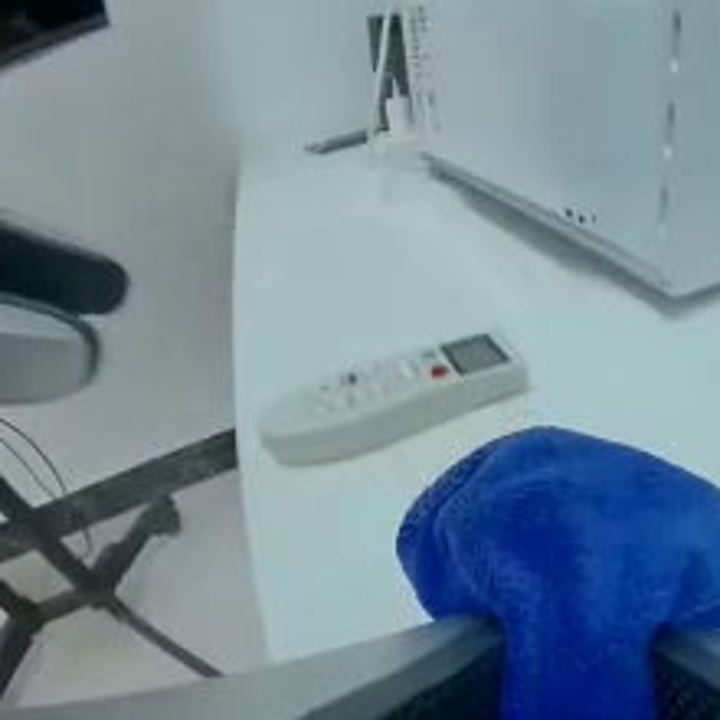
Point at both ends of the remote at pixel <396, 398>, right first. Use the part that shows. <523, 358> and <262, 443>
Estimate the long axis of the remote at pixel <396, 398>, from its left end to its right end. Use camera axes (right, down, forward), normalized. (0.96, -0.29, 0.00)
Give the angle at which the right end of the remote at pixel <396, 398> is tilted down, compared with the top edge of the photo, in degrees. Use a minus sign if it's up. -18
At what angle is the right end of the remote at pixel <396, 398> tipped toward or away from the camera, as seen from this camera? away by 3 degrees
